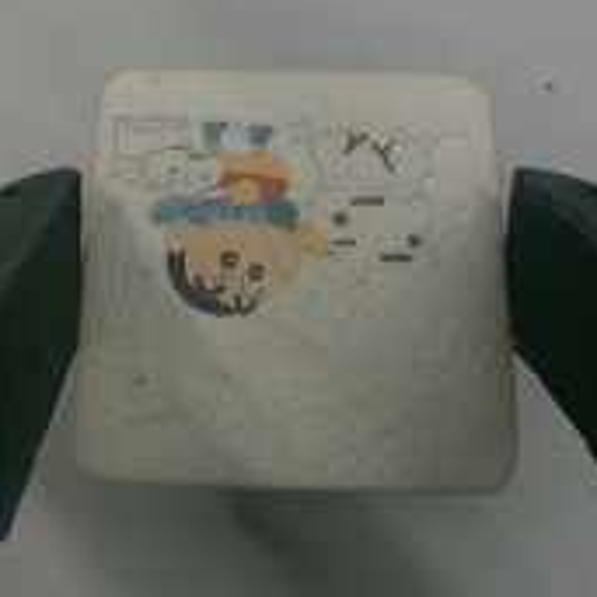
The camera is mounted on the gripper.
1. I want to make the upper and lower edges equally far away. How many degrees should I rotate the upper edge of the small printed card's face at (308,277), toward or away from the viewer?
turn it 8° toward the viewer
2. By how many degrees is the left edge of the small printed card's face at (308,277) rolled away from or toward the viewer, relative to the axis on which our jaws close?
0°
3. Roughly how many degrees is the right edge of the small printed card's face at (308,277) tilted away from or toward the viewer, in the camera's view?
6° away from the viewer
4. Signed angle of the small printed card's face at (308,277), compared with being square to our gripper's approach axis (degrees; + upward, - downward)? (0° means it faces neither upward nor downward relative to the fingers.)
33
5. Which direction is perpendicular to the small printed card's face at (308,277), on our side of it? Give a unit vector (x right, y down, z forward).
[0.09, -0.11, -0.99]
